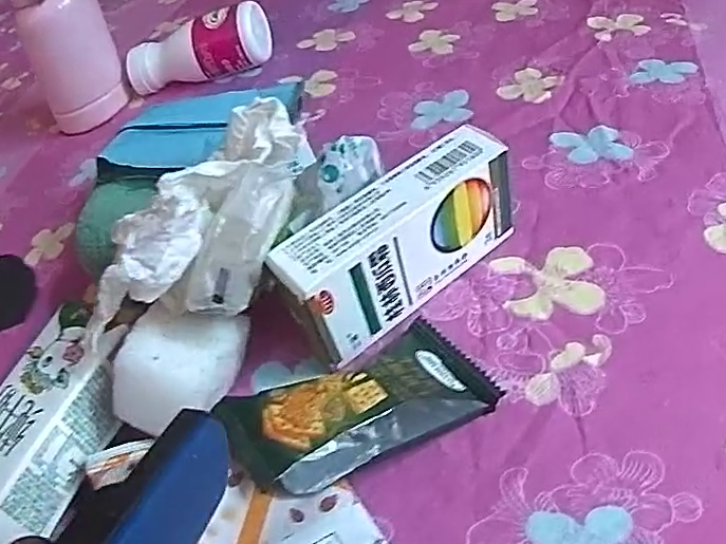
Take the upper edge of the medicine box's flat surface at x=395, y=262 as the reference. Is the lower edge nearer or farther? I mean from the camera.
Farther
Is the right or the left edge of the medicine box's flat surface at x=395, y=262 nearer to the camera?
Left
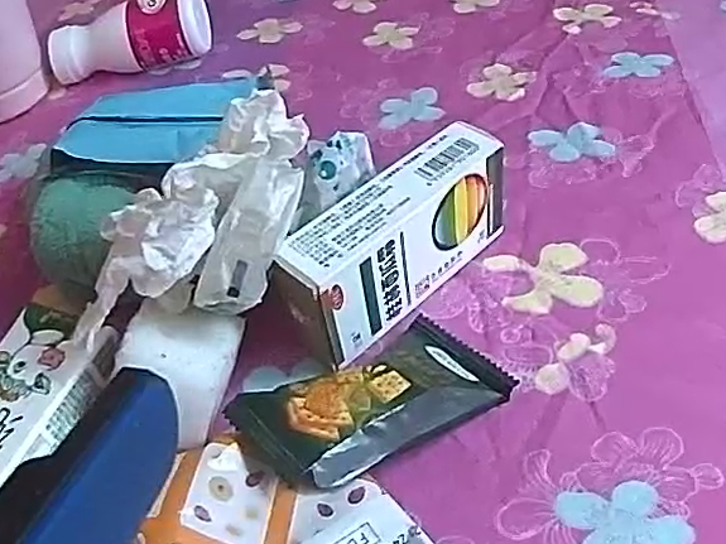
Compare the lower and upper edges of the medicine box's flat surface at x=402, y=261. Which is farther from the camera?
Lower
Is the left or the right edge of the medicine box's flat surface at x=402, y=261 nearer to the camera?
Left
